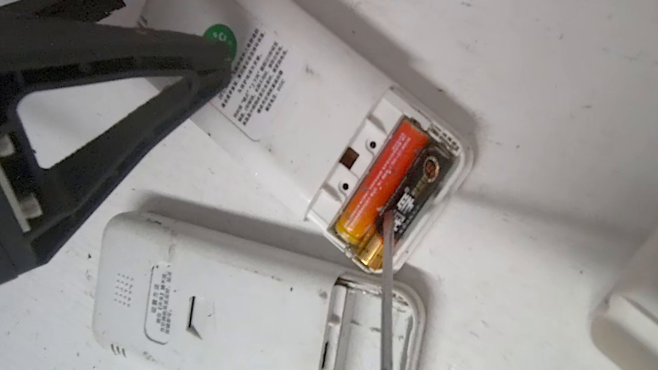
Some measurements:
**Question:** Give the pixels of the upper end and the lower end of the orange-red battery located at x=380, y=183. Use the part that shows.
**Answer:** x=417, y=125 and x=344, y=240

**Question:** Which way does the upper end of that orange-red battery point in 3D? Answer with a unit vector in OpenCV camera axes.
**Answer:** [0.53, -0.81, -0.25]

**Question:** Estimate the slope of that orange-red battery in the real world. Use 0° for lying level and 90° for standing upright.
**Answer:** 0°

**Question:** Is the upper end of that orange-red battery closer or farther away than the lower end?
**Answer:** closer

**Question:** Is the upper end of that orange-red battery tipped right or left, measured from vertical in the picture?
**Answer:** right

